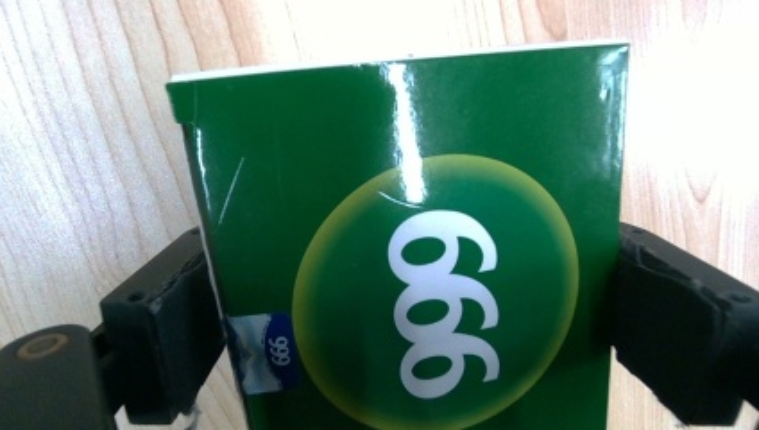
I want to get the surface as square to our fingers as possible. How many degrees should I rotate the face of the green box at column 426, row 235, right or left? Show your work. Normal (right, down, forward): x=0.16, y=0.22, z=-0.96
Fingers: x=-0.01, y=-0.31, z=0.95
Result: turn it left by 9°
